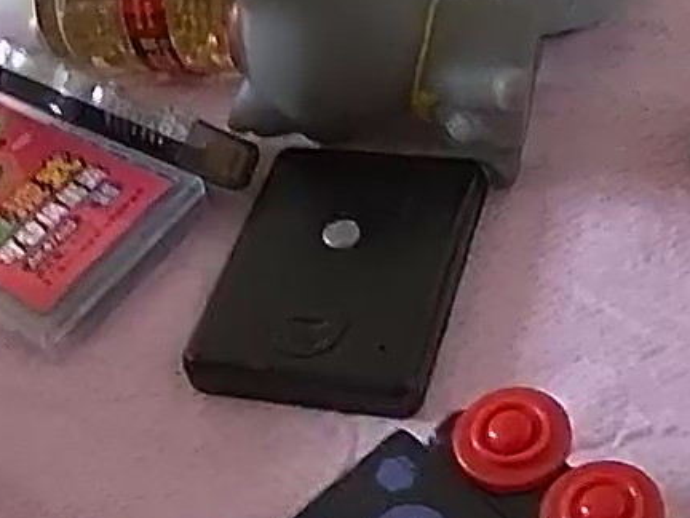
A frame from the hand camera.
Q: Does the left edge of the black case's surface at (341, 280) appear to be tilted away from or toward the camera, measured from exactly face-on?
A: Away.
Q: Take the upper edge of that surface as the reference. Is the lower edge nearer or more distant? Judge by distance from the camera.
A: Nearer.
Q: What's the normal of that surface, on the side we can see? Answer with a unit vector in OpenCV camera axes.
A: x=-0.18, y=-0.67, z=-0.72
